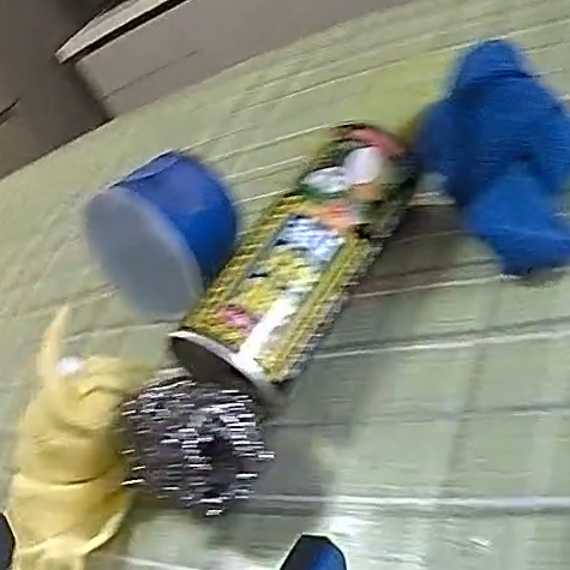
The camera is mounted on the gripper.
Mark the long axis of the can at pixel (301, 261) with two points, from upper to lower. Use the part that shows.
(397, 137) and (211, 390)
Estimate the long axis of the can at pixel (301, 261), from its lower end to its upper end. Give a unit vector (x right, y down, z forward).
(0.53, -0.72, 0.44)
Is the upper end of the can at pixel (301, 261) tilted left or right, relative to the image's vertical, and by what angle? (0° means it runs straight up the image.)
Right by 36°.
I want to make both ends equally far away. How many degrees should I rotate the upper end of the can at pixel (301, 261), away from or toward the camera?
Turn it toward the camera by 30°.
